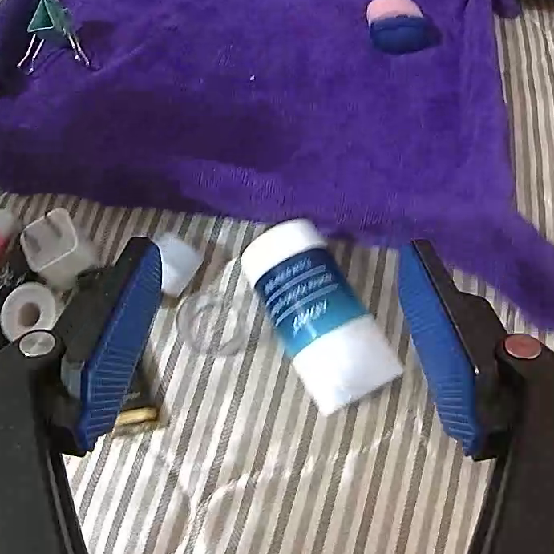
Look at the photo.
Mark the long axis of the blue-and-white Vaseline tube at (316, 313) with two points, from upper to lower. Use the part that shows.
(272, 227) and (361, 397)
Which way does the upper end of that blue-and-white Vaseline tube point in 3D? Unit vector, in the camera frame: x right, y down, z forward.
x=-0.41, y=-0.85, z=0.33
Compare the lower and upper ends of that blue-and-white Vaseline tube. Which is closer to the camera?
the lower end
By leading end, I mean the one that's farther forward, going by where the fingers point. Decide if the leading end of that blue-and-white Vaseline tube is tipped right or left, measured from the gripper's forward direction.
left
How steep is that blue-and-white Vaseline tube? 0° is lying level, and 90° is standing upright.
1°
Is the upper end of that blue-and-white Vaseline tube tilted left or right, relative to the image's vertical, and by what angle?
28° left
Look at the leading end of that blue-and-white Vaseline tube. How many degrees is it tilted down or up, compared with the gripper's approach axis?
36° up
